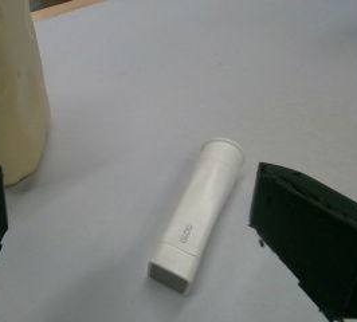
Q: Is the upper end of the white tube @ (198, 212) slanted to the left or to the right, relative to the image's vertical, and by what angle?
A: 24 degrees right
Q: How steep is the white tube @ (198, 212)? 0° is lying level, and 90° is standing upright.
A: 2 degrees
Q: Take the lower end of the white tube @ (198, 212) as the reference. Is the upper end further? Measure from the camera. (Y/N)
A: Y
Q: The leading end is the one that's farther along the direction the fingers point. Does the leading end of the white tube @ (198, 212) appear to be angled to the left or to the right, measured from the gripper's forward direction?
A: right
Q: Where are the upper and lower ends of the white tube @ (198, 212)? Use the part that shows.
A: (230, 140) and (165, 286)
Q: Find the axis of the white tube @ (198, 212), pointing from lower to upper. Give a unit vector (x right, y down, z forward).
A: x=0.36, y=-0.66, z=0.66
